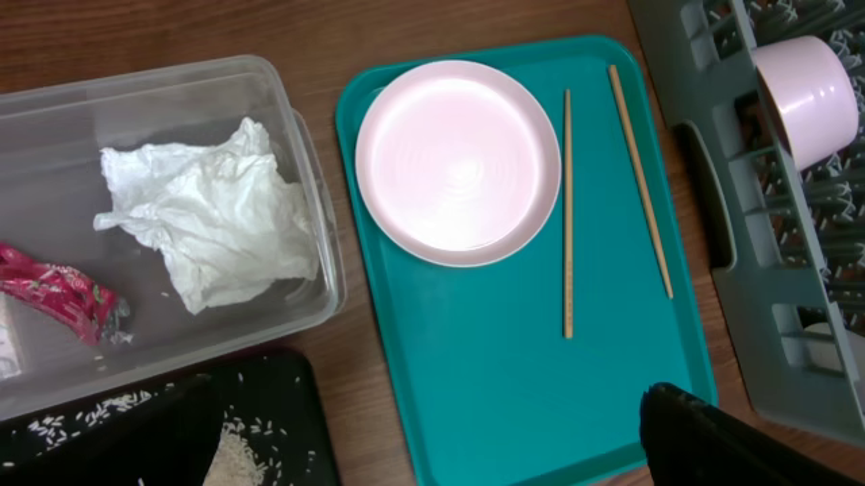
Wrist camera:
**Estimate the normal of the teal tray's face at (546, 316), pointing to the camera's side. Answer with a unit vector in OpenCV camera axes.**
x=0.16, y=-0.06, z=-0.99

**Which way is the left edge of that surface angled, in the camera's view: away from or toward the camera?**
toward the camera

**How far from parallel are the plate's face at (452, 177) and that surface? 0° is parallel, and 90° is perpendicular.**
0°

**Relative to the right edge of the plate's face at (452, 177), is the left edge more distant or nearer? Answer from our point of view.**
nearer

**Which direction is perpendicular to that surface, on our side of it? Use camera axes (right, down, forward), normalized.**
x=0.16, y=-0.06, z=-0.99

